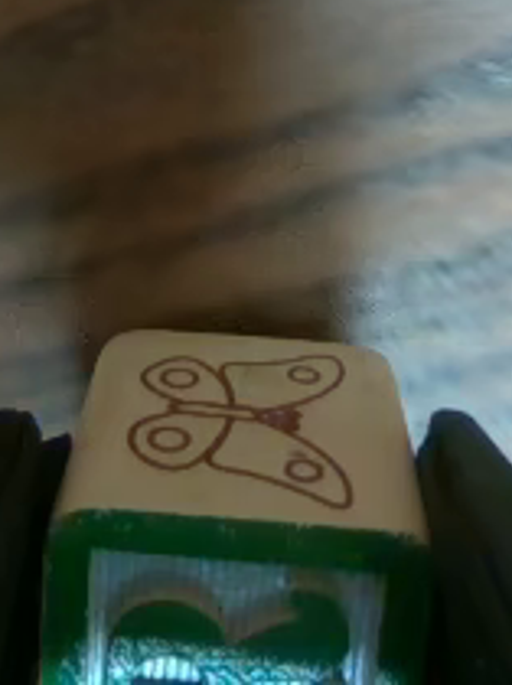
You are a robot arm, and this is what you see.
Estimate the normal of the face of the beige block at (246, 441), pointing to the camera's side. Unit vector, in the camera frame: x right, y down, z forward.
[0.07, -0.92, -0.38]
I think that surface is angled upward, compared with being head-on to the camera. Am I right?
Yep
